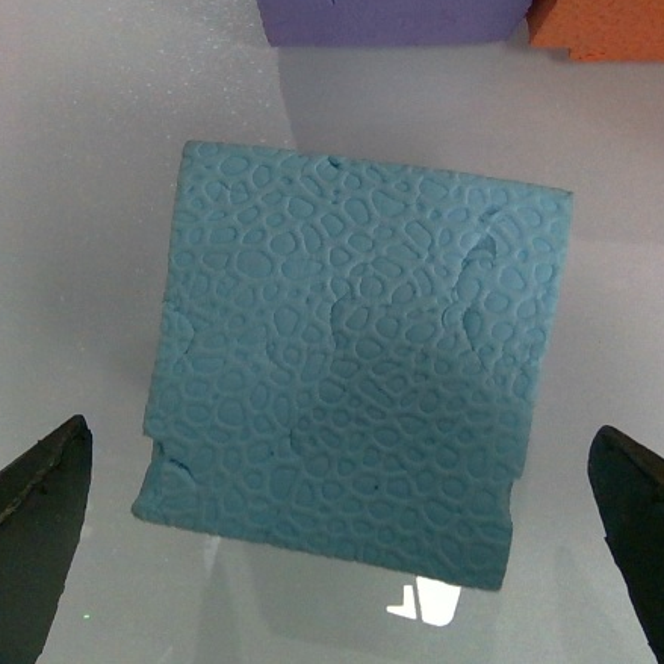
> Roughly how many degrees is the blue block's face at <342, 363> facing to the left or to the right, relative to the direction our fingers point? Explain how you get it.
Normal (right, down, forward): x=-0.01, y=-0.01, z=-1.00
Fingers: x=-0.05, y=-0.53, z=0.84
Result: To the left by 6°.
